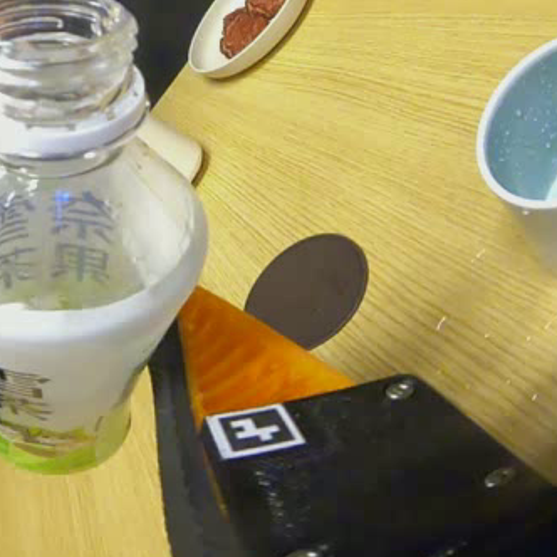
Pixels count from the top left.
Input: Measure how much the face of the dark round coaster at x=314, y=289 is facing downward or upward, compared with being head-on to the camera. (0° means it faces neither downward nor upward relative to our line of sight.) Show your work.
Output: Normal (right, down, forward): x=-0.56, y=-0.34, z=-0.75
Result: Upward by 22°
